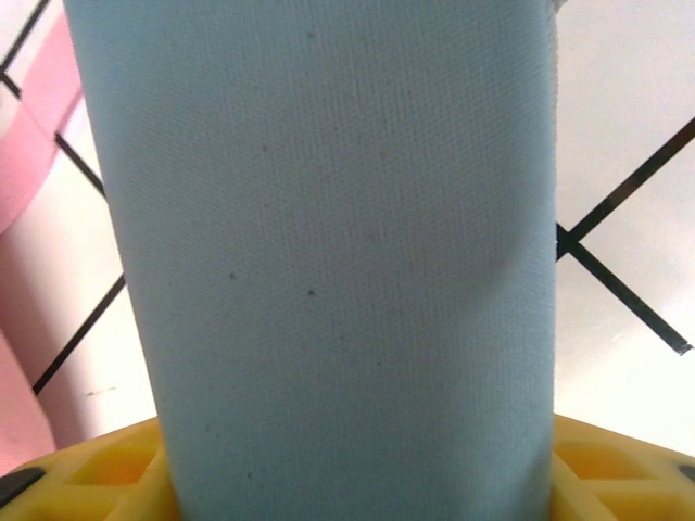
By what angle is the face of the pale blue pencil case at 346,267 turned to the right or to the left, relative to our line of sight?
Left by 2 degrees
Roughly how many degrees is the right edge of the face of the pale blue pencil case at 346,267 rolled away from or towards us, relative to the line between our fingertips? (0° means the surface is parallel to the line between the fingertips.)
Towards by 2 degrees
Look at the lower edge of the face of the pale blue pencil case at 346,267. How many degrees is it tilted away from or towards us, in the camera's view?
Away by 8 degrees
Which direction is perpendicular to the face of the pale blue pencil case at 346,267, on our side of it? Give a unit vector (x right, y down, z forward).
x=-0.04, y=0.13, z=-0.99
